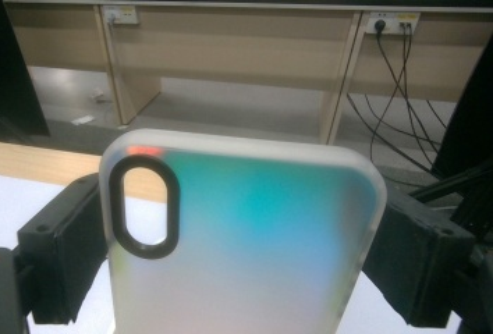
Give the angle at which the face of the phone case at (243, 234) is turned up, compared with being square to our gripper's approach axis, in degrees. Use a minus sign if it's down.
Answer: -7
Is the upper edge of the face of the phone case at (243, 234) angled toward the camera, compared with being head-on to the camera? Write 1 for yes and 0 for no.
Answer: 1
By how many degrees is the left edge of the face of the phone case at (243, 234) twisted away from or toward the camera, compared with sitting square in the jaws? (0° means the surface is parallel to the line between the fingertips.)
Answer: 4 deg away.
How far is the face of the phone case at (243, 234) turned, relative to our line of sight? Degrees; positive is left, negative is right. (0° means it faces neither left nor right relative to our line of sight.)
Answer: -4
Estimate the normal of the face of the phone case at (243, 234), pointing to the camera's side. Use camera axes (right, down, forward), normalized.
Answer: (0.07, 0.42, -0.91)
